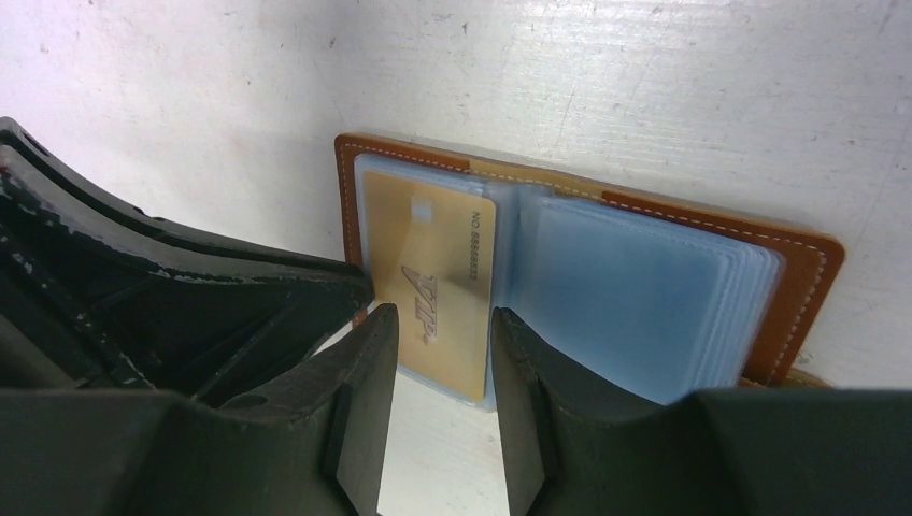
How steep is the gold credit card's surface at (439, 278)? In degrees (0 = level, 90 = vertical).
1 degree.

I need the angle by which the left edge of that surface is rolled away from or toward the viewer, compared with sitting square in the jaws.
Away by 31 degrees.

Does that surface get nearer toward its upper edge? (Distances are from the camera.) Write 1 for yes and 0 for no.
1

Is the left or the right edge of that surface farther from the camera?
Left.

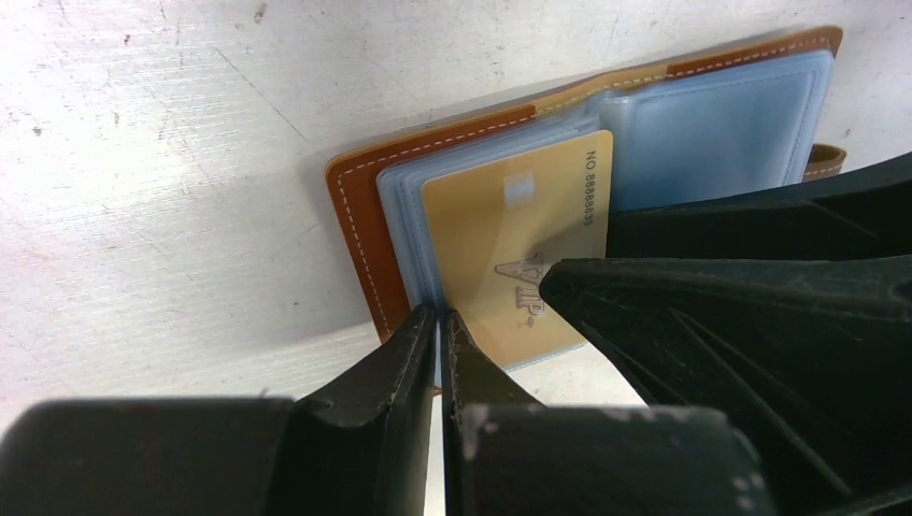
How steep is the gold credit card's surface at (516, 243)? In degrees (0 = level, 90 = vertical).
5 degrees.

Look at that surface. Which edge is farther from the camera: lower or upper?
Lower.

